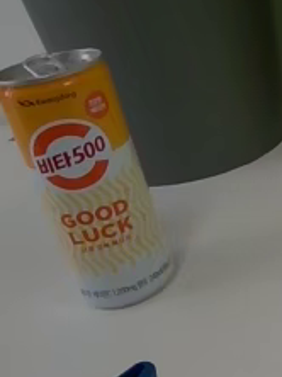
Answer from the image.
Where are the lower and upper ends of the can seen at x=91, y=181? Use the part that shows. x=135, y=303 and x=46, y=54
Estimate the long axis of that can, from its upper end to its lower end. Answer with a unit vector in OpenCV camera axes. x=0.27, y=0.89, z=0.38
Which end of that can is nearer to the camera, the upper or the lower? upper
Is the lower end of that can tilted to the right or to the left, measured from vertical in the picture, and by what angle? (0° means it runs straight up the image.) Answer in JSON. {"direction": "right", "degrees": 20}
